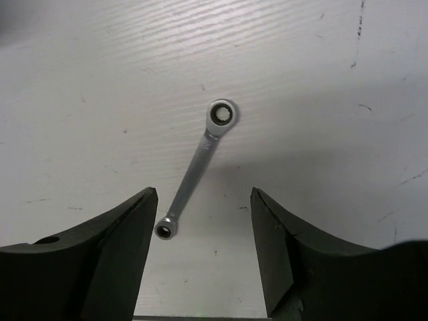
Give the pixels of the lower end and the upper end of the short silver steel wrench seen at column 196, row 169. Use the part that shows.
column 161, row 239 and column 230, row 100

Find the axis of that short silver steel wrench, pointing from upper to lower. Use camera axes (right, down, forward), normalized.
x=-0.42, y=0.81, z=0.40

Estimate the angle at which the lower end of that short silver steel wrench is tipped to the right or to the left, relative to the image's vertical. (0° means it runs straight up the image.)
26 degrees left

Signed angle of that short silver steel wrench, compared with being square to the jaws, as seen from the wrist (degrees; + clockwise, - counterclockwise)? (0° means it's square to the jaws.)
27

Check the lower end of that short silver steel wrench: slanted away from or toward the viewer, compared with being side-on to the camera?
Away

